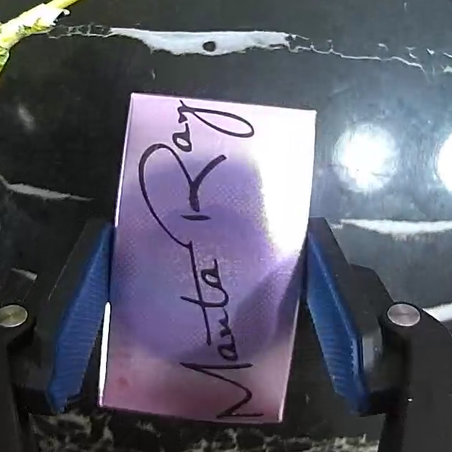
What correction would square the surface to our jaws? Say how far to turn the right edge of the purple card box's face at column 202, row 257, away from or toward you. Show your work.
Normal (right, down, forward): x=0.03, y=0.04, z=-1.00
Line between the fingertips: x=1.00, y=0.00, z=0.04
Result: Turn it 1 degree away from me
